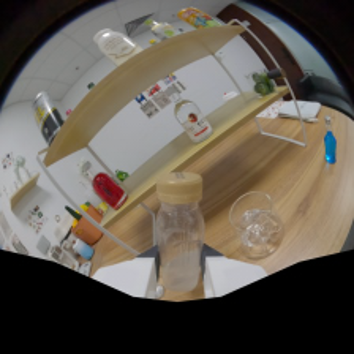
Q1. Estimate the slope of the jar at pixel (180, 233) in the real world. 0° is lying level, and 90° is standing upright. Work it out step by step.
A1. Ends: upper (178, 172); lower (182, 291)
Axis, lower to upper (right, down, forward): [-0.04, -0.99, -0.09]
Up: [-0.59, -0.71, -0.38]
Result: 50 degrees.

